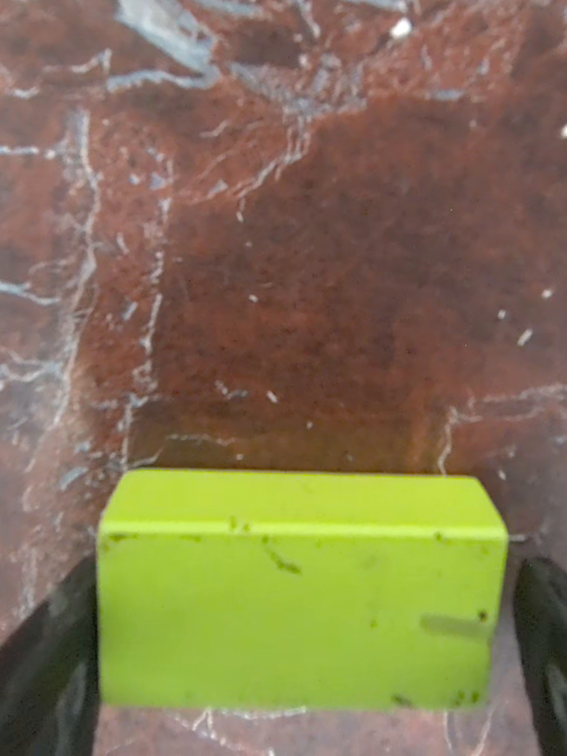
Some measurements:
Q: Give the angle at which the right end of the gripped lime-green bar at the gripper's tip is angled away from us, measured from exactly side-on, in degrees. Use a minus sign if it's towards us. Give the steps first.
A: Ends: right (517, 607); left (89, 590)
Axis, left to right (right, down, forward): (1.00, 0.06, 0.02)
Result: 5
